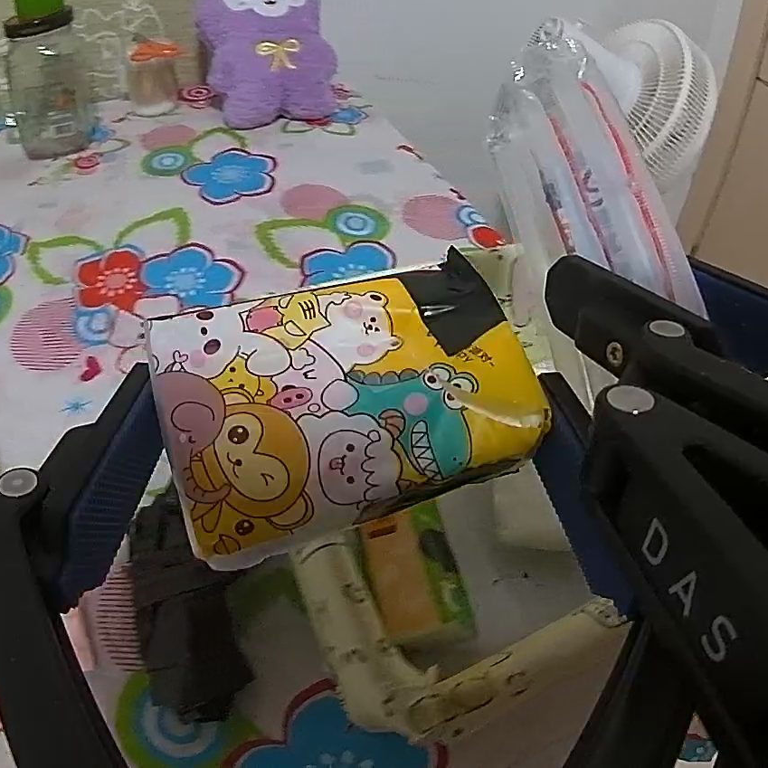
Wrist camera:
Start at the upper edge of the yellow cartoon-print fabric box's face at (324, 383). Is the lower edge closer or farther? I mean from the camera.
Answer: Closer
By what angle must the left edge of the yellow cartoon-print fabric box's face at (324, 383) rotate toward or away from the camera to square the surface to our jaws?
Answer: Turn it away from the camera by 1 degree
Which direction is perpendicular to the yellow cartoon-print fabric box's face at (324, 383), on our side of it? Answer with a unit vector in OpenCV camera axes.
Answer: x=0.08, y=-0.54, z=-0.84
